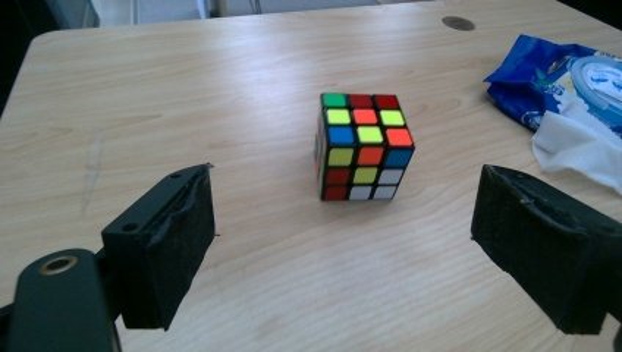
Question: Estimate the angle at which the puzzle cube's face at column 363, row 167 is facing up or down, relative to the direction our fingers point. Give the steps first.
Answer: Normal (right, down, forward): (0.06, 0.72, -0.69)
Fingers: (0.00, -0.30, 0.95)
Result: down by 29 degrees

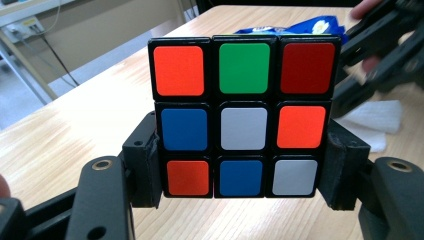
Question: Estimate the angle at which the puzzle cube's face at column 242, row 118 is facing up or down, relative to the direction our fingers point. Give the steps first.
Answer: Normal (right, down, forward): (-0.04, 0.30, -0.95)
Fingers: (0.00, -0.30, 0.95)
Result: 0 degrees

